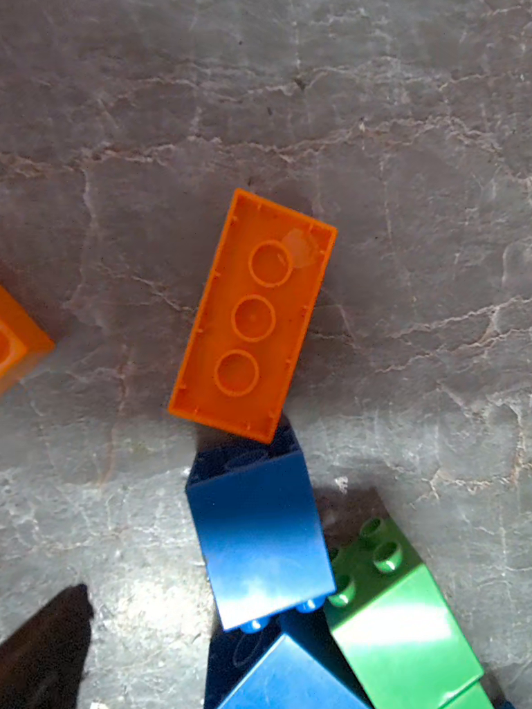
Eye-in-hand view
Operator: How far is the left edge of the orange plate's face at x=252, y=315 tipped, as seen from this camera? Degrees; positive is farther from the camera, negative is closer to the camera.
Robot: 2
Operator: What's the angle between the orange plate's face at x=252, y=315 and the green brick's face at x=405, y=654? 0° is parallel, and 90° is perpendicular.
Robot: 3 degrees
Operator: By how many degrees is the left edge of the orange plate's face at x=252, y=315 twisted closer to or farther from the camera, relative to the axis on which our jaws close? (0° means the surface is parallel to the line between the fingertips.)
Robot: 6 degrees closer to the camera
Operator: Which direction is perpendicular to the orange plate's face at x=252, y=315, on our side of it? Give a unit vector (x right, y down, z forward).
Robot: [0.00, 0.08, -1.00]
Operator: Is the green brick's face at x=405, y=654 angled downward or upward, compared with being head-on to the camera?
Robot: Downward
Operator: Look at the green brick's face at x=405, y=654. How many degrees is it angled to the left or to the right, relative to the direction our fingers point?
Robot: 10 degrees to the right
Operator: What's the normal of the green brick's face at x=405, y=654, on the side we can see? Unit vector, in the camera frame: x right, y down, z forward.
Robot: [0.06, 0.08, -1.00]
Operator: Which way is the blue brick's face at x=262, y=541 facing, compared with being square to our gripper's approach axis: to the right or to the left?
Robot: To the right
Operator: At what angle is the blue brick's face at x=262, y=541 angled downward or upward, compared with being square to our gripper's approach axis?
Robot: 24 degrees upward
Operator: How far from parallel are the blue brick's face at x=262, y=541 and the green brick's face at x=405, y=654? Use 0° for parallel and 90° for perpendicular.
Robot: 1 degree
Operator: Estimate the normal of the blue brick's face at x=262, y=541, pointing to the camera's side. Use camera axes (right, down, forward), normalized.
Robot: [0.04, 0.07, -1.00]
